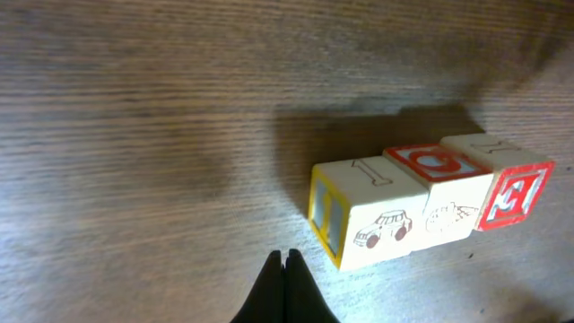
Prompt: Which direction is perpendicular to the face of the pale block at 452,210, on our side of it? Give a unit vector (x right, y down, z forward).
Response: x=0.31, y=0.41, z=-0.86

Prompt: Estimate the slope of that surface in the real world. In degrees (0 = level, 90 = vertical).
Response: 1 degree.

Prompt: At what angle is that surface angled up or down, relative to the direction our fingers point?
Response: 0 degrees.

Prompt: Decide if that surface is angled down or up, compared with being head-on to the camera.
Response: Down.

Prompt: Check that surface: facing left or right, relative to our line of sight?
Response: Right.

